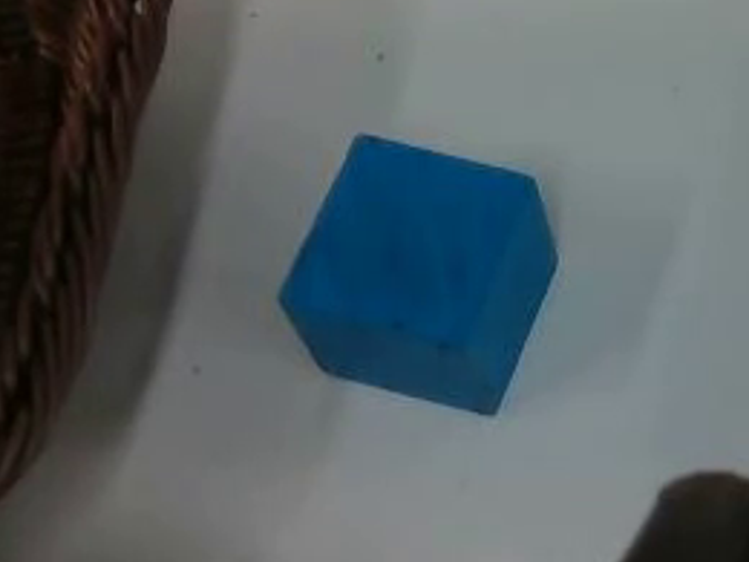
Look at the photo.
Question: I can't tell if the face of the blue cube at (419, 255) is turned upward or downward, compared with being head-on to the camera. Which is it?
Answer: up

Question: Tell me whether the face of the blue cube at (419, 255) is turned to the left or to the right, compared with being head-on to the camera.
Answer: left

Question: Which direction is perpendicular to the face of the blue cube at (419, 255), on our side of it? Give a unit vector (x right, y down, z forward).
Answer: [-0.19, -0.42, -0.89]

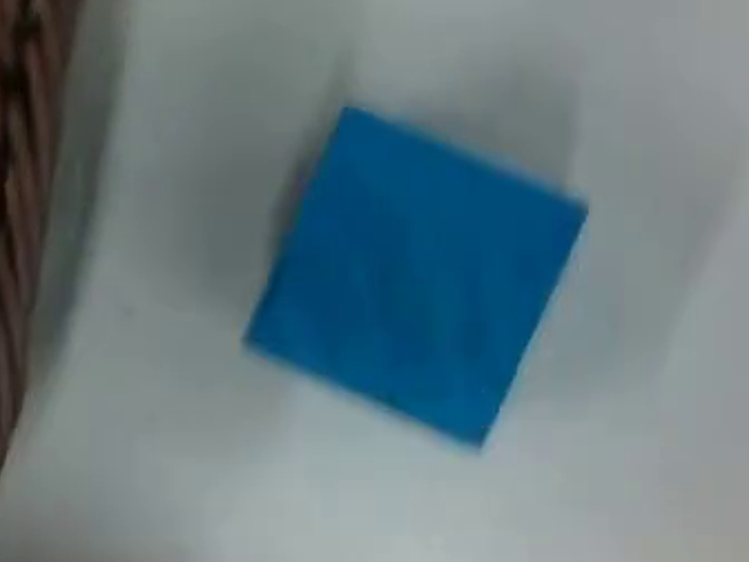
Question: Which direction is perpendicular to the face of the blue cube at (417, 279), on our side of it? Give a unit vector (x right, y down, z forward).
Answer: [-0.02, -0.03, -1.00]

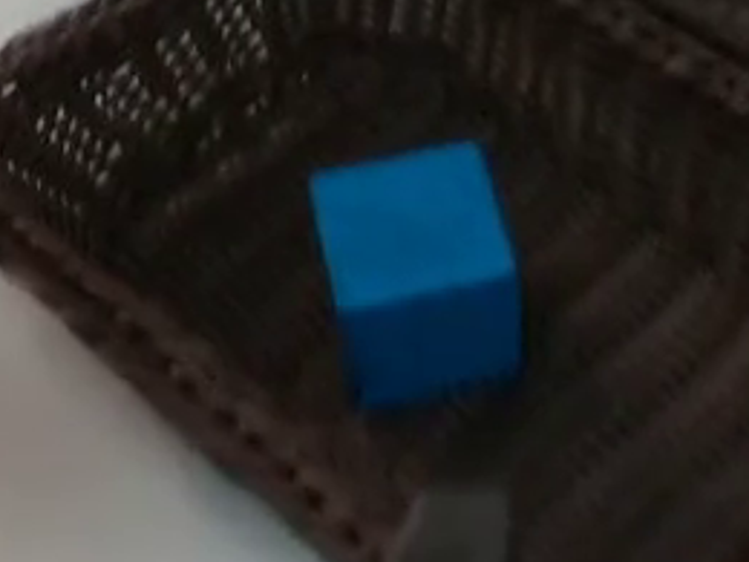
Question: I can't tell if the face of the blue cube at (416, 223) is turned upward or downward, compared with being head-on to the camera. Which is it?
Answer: up

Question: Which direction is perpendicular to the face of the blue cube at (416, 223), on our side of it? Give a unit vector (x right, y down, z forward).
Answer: [-0.08, -0.61, -0.79]

